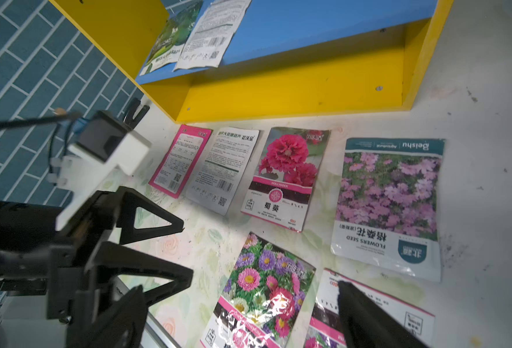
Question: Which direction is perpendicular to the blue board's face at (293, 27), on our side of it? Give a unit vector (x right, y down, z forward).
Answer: (-0.35, -0.40, -0.85)

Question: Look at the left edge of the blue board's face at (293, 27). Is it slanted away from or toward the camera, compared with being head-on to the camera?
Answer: Away

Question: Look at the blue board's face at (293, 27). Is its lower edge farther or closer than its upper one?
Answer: Closer

